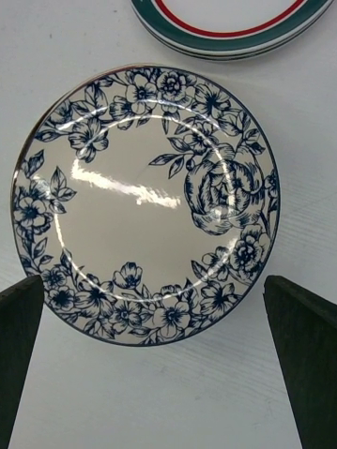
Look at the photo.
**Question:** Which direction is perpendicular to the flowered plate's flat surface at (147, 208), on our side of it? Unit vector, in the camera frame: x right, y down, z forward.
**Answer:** [-0.27, -0.09, -0.96]

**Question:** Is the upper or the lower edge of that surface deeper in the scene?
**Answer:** the upper edge

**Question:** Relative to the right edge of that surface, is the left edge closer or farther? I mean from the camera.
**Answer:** farther

